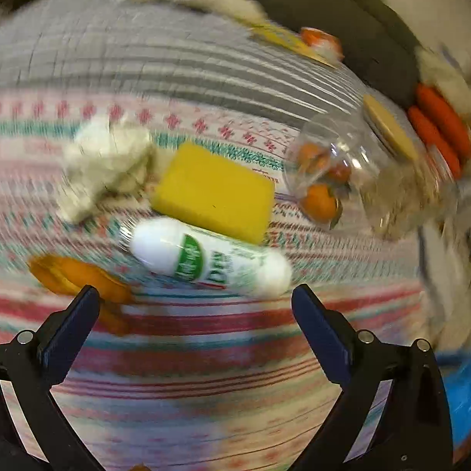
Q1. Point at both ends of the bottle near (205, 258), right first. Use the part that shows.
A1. (290, 282) and (120, 231)

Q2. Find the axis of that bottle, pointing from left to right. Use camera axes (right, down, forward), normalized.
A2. [0.94, 0.29, 0.19]

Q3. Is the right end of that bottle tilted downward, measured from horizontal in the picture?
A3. yes

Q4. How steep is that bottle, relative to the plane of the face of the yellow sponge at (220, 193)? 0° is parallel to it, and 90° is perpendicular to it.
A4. 5 degrees

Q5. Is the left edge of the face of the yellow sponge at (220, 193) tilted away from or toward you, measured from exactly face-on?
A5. toward me

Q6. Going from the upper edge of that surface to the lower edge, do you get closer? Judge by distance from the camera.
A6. yes

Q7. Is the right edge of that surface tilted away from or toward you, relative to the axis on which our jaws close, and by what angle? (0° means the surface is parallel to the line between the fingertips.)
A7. away from me by 13 degrees

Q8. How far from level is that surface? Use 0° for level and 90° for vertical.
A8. 4 degrees

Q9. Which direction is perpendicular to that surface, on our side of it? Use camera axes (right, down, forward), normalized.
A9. [0.38, -0.33, -0.86]

